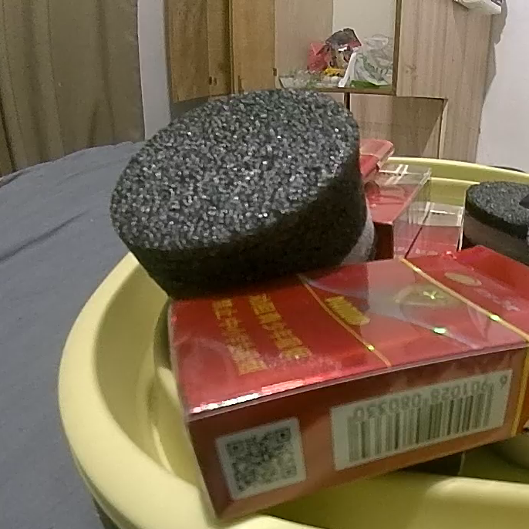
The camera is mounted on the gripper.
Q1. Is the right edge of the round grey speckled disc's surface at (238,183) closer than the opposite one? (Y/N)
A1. Y

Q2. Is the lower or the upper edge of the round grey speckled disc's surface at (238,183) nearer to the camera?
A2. Lower.

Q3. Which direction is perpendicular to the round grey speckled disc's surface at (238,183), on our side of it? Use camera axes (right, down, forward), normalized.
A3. (-0.27, -0.47, -0.84)

